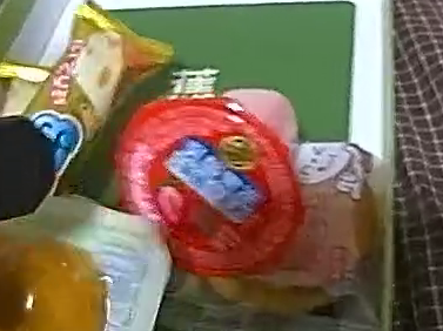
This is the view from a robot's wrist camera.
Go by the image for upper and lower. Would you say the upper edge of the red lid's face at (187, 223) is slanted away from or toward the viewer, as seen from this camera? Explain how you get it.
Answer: Normal (right, down, forward): x=-0.24, y=0.11, z=-0.96
Result: Toward
